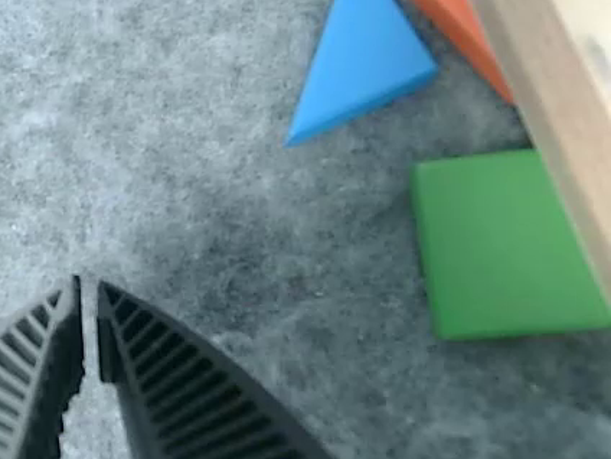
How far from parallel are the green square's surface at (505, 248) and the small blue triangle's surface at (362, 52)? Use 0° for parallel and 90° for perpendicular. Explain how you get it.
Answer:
Normal (right, down, forward): (-0.04, -0.06, -1.00)
Other normal: (-0.06, -0.07, -1.00)
Result: 1 degree
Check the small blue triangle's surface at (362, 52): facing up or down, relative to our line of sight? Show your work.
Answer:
Normal (right, down, forward): (-0.06, -0.07, -1.00)
Result: up
